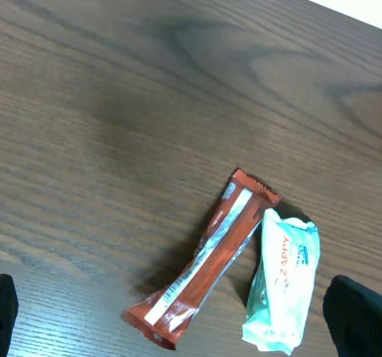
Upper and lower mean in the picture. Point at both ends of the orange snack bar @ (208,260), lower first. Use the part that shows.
(150,342) and (262,183)
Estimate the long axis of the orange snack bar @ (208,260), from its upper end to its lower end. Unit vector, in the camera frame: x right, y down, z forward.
(-0.58, 0.70, -0.42)
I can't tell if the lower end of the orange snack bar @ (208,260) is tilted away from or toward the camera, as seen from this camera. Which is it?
Toward the camera
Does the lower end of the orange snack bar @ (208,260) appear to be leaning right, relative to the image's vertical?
No
